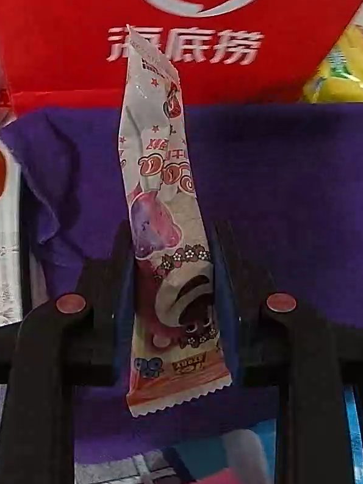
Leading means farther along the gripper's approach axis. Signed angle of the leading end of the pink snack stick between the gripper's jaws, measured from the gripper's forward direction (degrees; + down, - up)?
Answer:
-56
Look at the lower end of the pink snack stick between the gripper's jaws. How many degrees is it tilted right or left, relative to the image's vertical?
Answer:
5° right
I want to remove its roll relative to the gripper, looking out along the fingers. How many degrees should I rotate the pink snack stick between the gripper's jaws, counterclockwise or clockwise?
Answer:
turn it 6° clockwise
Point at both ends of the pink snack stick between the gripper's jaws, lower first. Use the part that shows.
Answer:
(181,412) and (148,28)
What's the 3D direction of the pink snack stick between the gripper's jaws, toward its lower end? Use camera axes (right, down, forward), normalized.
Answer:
x=0.09, y=0.99, z=-0.04
